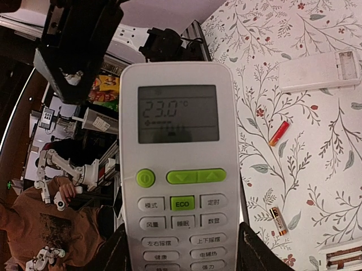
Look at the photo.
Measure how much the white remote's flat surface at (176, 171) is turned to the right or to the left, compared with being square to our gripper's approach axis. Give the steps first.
Normal (right, down, forward): [0.00, -0.05, -1.00]
Fingers: [0.00, -0.43, 0.90]
Result: to the right by 1 degree
